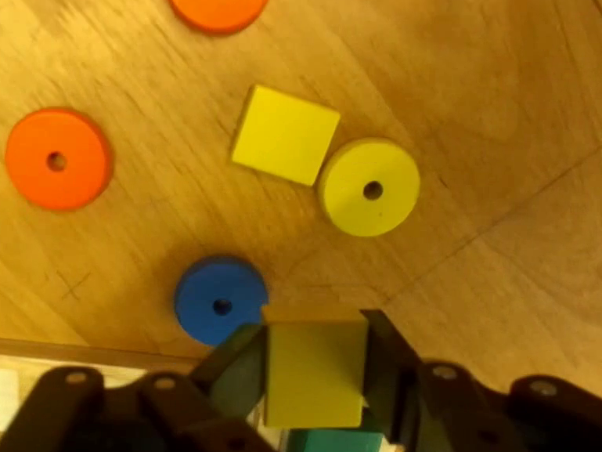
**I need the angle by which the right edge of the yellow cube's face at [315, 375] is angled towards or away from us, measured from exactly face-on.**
Away by 4 degrees

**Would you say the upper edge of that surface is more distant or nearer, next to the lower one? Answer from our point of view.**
Nearer

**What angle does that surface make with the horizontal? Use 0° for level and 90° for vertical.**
11 degrees

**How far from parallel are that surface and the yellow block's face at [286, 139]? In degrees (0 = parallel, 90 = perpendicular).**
12 degrees

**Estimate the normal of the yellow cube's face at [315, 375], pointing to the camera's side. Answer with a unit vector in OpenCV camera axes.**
[0.05, 0.13, -0.99]

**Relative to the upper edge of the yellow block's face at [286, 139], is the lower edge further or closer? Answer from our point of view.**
Further

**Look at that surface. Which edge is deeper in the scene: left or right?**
Right

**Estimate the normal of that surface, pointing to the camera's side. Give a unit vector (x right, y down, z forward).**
[0.18, 0.29, -0.94]

